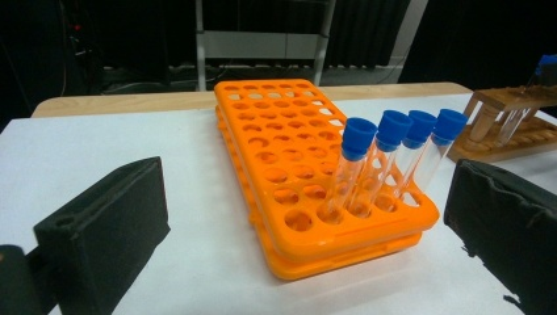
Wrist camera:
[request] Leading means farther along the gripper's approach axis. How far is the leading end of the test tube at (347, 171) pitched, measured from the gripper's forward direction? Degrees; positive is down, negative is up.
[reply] 63
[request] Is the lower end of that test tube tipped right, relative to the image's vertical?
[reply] No
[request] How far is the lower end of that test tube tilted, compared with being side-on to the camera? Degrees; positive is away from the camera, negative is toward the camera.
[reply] 45
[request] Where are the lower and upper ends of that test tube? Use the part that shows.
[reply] (327, 222) and (367, 119)
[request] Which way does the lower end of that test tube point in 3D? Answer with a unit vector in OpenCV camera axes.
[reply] x=-0.10, y=0.71, z=0.70
